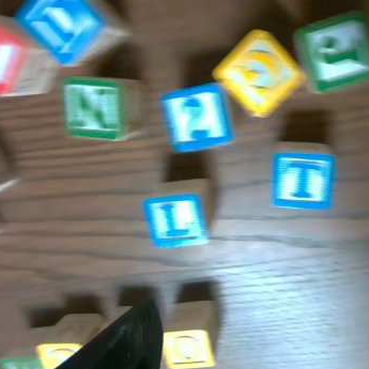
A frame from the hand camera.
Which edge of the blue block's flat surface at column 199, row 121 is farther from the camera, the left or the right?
left
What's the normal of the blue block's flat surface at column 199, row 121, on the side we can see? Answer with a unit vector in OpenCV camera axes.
[-0.29, 0.29, -0.91]
